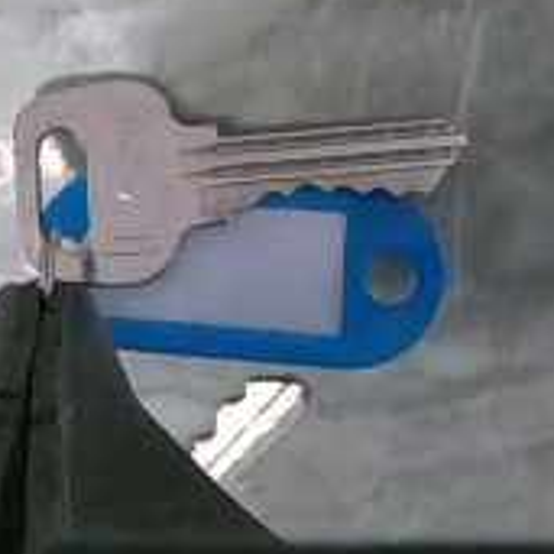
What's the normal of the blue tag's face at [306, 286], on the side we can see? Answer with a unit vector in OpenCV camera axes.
(-0.04, 0.42, -0.91)
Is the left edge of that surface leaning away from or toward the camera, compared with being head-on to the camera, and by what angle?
away by 2°
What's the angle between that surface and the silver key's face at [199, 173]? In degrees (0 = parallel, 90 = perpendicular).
8°
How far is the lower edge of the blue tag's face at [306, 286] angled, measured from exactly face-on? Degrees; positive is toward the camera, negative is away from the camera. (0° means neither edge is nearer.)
-25
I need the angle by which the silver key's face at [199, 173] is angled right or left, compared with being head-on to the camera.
left by 7°
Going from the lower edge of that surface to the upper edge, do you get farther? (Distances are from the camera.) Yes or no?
no
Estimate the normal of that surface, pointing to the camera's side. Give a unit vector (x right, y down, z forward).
(-0.07, 0.29, -0.95)
